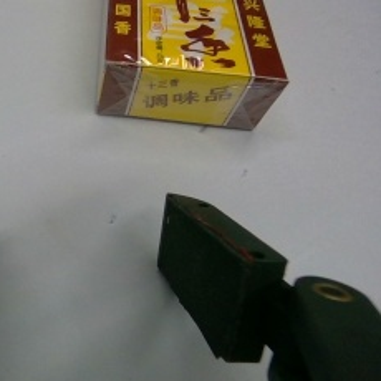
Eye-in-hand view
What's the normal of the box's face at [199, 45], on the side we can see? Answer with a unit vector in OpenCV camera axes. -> (0.35, -0.50, -0.79)
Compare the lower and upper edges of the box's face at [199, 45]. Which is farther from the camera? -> Upper
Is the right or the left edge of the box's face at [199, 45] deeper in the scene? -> Right
